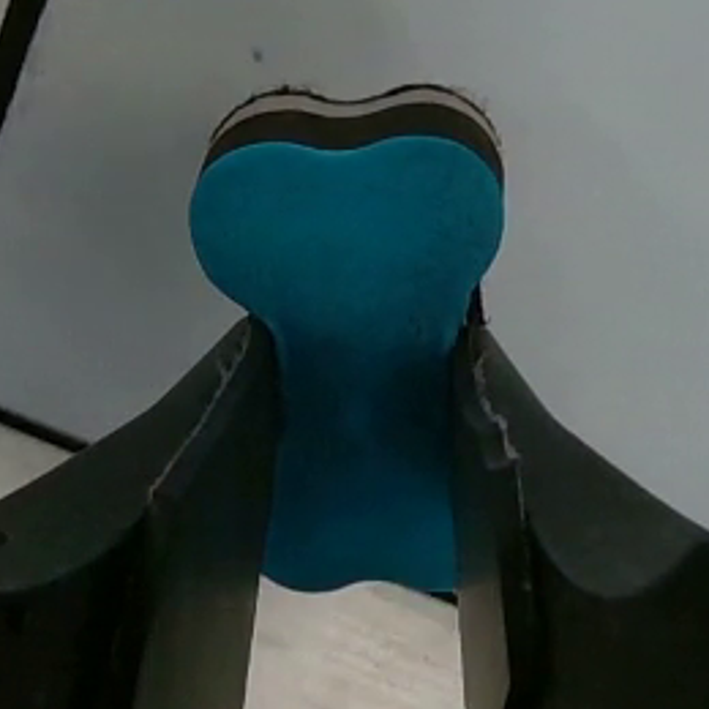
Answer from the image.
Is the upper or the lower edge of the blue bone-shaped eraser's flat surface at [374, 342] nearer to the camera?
Upper
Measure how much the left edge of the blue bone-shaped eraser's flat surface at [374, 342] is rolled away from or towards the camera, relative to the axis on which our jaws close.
Towards by 1 degree
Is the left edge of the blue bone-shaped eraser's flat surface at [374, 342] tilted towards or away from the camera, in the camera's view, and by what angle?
Away by 1 degree
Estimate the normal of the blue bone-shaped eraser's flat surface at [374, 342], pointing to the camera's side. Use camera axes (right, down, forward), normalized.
(-0.03, 0.55, -0.83)
